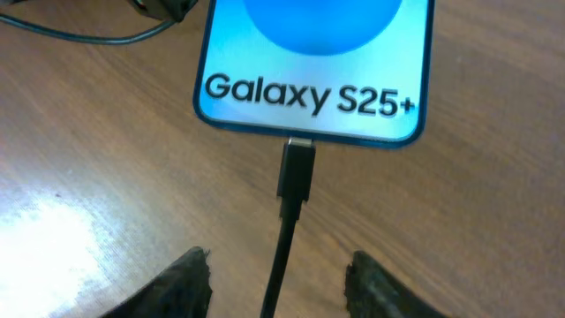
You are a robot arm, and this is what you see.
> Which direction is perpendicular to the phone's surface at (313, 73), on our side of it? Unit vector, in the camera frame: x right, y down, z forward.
[-0.07, -0.11, -0.99]
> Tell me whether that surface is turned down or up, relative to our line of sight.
up
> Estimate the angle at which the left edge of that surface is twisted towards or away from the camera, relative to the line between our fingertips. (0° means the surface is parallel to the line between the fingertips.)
away by 4 degrees
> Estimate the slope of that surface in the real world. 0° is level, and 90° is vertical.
16 degrees
